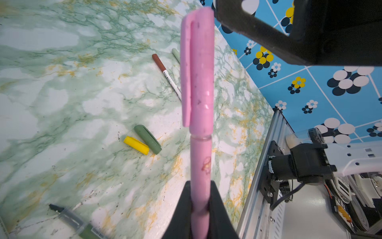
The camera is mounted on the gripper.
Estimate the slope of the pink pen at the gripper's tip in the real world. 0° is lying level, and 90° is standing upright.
30°

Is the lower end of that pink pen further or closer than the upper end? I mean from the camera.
further

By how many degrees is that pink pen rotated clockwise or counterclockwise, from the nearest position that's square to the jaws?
CCW by 1°

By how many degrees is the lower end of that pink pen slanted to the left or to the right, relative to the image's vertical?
right by 1°

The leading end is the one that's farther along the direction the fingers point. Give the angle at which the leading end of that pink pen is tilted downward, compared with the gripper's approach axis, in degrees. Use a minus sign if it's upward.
-73

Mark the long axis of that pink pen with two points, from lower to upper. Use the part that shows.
202,238 and 196,7

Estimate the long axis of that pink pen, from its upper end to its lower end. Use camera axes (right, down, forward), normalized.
(0.04, 0.97, 0.23)

